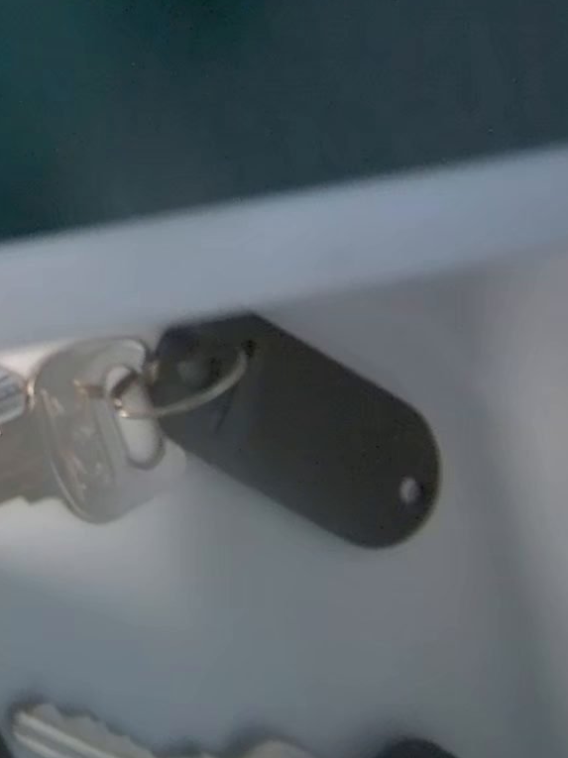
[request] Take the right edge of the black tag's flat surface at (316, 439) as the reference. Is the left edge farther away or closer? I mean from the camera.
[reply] closer
